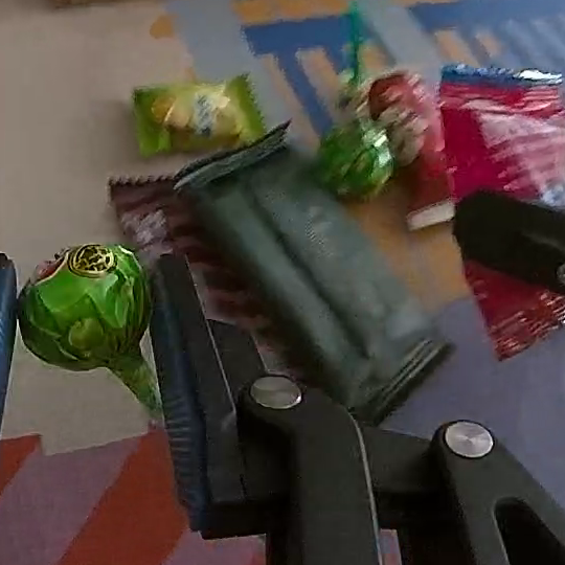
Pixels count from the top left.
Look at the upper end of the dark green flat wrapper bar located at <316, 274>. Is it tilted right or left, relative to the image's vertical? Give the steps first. Ends: upper <222, 149>; lower <406, 400>
Result: Left
